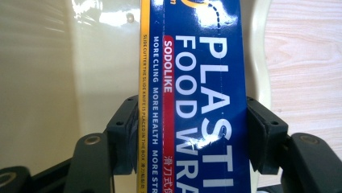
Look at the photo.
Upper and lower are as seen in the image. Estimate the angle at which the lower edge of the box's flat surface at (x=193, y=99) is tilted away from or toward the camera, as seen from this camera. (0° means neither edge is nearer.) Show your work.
Normal (right, down, forward): x=0.05, y=-0.10, z=-0.99
Result: 5 degrees toward the camera
